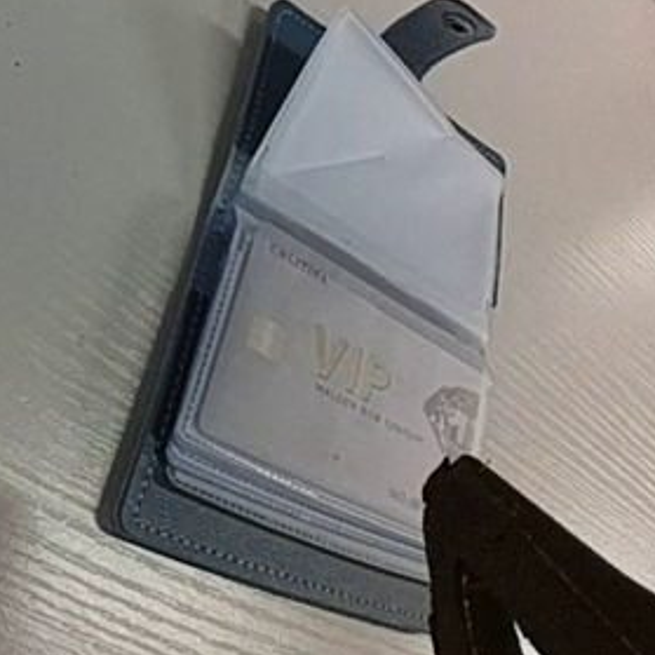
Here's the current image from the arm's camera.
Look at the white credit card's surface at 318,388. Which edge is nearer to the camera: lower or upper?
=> lower
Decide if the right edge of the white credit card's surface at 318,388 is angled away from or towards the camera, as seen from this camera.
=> away
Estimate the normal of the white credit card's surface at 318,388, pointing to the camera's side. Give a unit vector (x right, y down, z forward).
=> x=0.65, y=-0.21, z=-0.73
